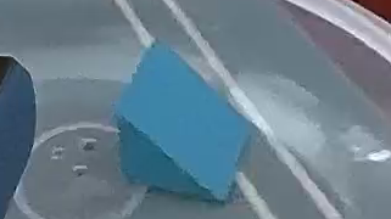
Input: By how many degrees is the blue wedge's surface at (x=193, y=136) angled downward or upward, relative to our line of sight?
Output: 13° up
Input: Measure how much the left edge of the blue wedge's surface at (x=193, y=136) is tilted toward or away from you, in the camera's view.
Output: 38° toward
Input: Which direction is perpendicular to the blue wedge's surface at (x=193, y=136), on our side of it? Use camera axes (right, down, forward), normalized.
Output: x=0.61, y=-0.21, z=-0.77
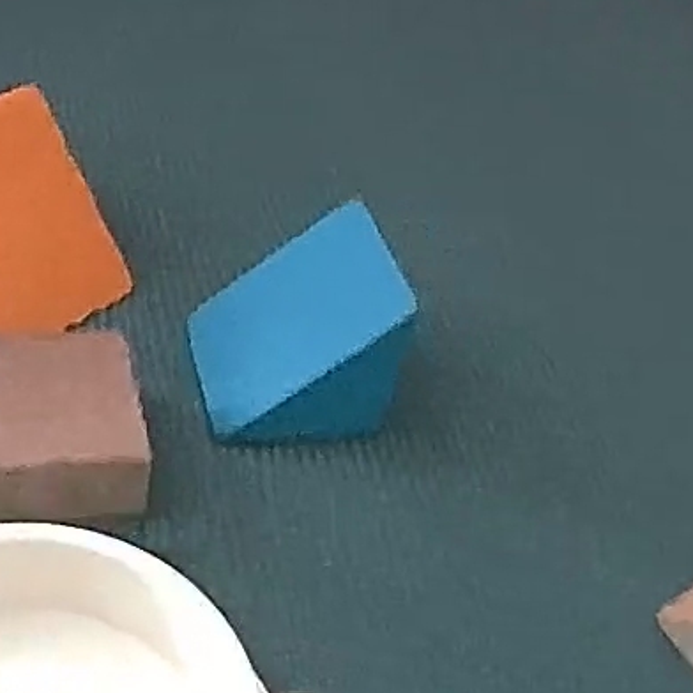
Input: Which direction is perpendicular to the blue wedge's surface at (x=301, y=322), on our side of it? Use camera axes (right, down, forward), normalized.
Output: x=-0.50, y=-0.49, z=-0.71
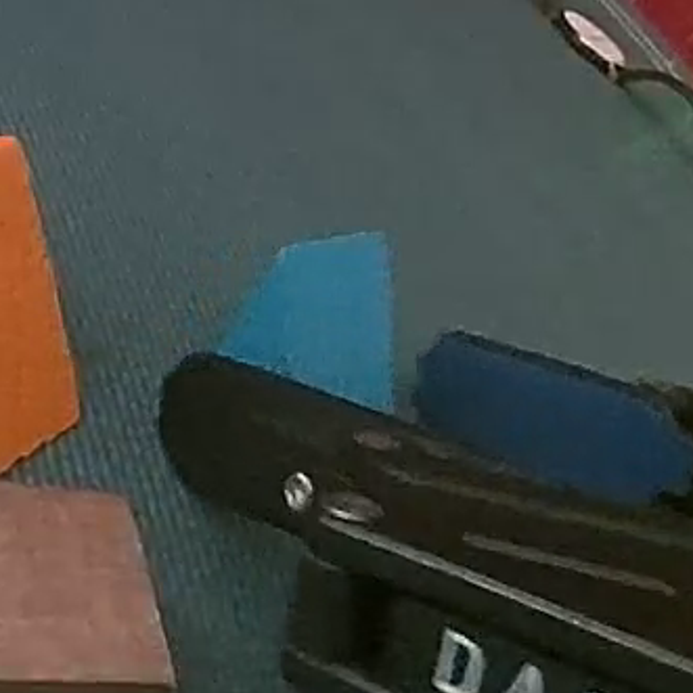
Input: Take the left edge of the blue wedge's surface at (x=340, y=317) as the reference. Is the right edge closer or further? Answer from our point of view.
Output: further
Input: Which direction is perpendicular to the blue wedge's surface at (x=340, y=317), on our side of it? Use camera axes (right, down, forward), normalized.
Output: x=0.69, y=-0.01, z=-0.73
